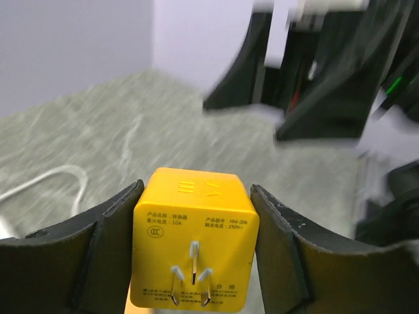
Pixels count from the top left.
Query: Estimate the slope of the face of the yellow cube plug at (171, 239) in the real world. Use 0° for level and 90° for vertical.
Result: 55 deg
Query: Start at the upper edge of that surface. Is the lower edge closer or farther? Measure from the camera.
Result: farther
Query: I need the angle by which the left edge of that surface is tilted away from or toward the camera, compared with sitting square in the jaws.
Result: 5 deg toward
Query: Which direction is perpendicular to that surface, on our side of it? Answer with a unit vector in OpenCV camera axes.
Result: (0.08, 0.07, -0.99)
